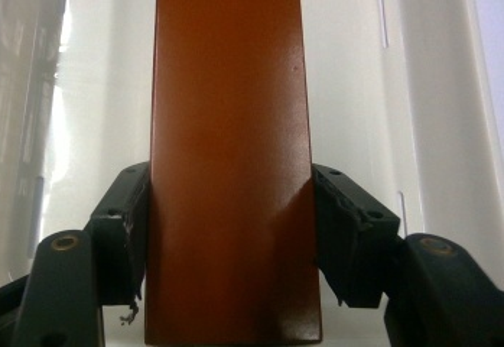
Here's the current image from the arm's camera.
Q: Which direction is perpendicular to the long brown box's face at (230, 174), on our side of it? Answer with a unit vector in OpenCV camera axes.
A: [0.18, -0.17, -0.97]
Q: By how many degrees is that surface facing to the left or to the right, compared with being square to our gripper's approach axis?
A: 1 degree to the right
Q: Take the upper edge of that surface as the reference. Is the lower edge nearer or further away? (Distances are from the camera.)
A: Nearer
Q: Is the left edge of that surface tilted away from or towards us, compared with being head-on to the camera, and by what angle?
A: 7 degrees towards us
